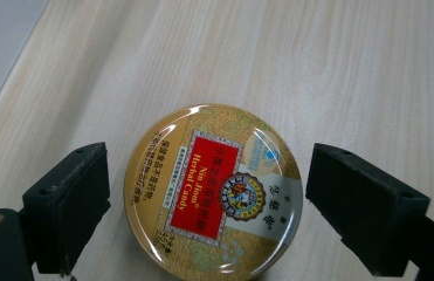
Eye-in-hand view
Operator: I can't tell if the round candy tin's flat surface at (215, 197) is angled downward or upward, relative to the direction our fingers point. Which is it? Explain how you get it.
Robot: Normal (right, down, forward): (0.14, -0.25, -0.96)
Fingers: (-0.11, -0.30, 0.95)
Result: Upward
